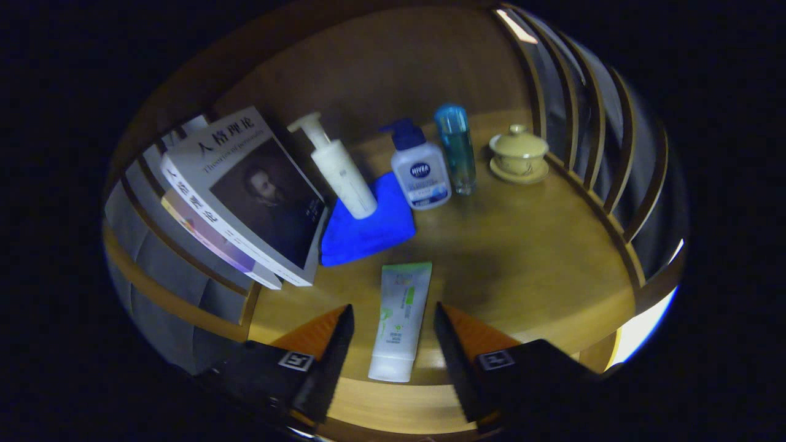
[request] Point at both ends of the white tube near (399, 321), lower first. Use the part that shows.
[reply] (389, 381) and (408, 260)
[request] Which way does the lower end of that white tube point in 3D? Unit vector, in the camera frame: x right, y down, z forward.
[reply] (-0.15, 0.76, -0.63)
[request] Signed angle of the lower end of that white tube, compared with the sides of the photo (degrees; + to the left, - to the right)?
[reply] 9
